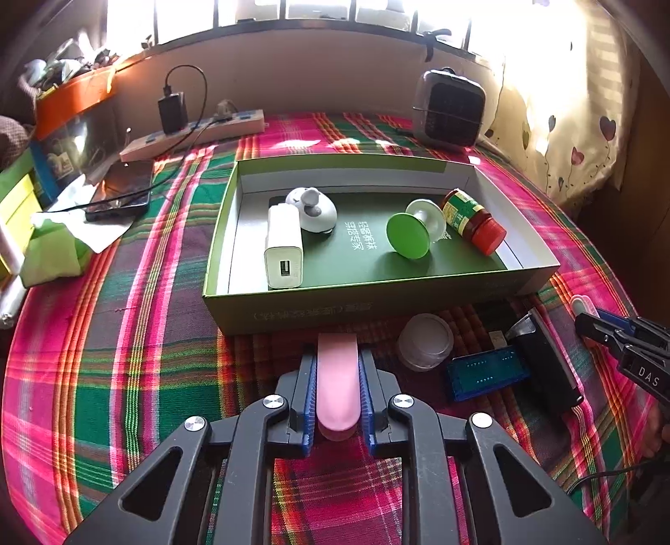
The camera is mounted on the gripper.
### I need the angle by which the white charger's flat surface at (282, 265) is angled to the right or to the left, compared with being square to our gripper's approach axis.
6 degrees right

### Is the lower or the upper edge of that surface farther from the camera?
Lower

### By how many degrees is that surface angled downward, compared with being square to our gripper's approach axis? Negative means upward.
34

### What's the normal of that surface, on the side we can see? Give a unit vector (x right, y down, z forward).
[0.10, 0.72, -0.69]

